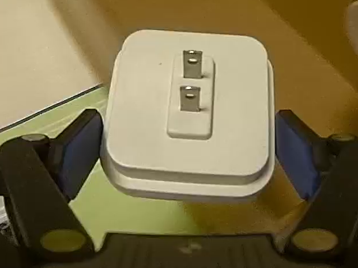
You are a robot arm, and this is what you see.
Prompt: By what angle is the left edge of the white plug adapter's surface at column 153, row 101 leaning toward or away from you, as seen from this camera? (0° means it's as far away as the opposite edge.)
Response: 3 degrees away

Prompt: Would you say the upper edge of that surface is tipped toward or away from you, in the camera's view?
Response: away

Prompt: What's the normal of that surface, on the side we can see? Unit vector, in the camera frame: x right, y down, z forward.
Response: (0.00, -0.37, -0.93)

